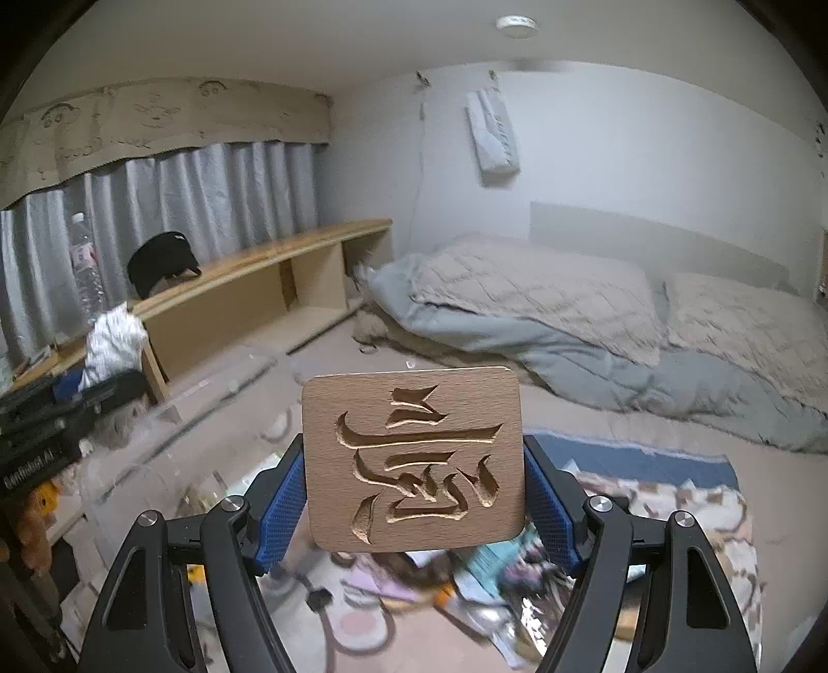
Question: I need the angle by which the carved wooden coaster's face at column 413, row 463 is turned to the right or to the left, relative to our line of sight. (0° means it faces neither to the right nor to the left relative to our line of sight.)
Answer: 1 deg right

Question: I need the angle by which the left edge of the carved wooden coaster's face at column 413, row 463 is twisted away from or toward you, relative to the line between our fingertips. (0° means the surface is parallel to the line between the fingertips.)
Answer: 2 deg toward

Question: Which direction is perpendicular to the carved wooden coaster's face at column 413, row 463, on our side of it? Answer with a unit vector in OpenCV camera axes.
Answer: (0.03, -0.26, -0.96)

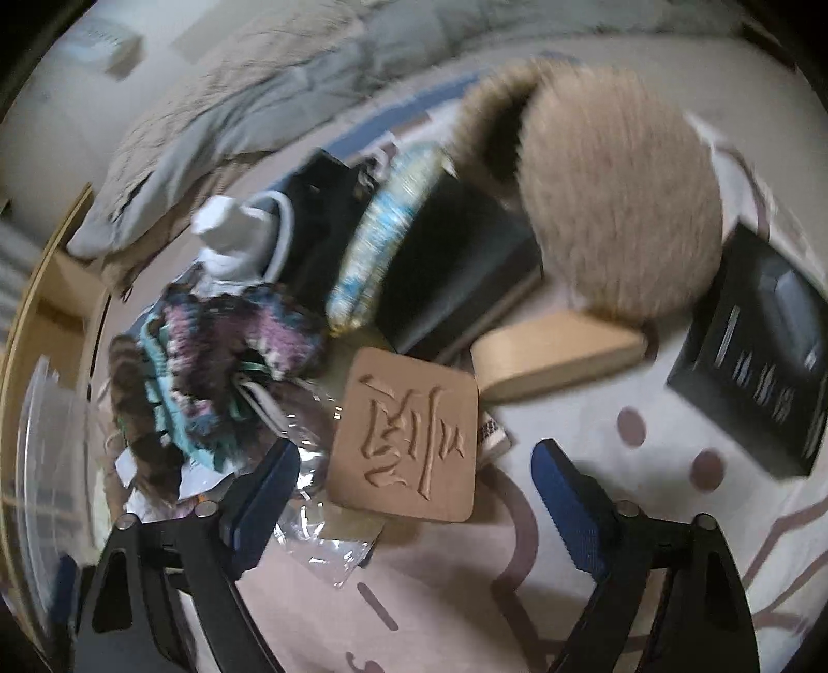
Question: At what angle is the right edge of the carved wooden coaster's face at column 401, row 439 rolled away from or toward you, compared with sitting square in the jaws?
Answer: 14 deg away

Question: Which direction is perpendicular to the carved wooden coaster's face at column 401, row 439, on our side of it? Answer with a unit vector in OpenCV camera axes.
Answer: (0.24, -0.47, -0.85)

